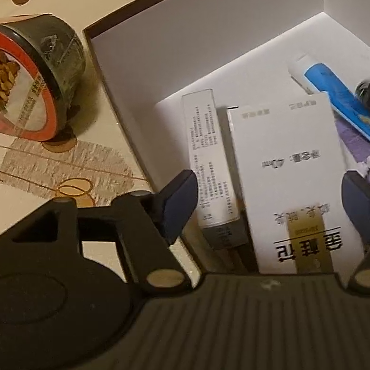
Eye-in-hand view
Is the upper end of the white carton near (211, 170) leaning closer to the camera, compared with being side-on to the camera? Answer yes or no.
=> No.
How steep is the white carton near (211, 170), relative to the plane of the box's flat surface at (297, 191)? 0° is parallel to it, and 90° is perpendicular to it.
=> 33 degrees.
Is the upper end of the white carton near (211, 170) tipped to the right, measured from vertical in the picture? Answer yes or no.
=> No.
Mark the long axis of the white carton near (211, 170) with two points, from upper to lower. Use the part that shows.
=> (197, 91) and (227, 248)
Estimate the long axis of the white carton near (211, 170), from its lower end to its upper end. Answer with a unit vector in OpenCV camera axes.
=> (-0.09, -0.81, 0.58)
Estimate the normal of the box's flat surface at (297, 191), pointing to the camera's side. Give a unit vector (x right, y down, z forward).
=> (-0.19, -0.01, -0.98)
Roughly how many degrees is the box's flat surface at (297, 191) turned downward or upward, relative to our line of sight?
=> 1 degree downward.
